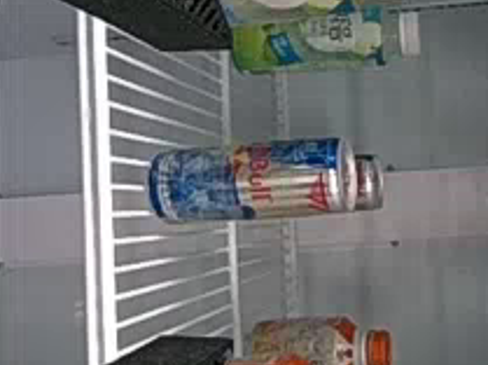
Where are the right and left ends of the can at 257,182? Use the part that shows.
354,172 and 148,192

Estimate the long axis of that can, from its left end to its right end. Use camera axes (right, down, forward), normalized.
x=0.94, y=-0.10, z=-0.34

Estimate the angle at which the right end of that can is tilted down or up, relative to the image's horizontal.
5 degrees up.

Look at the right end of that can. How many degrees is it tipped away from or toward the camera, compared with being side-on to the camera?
19 degrees toward the camera.

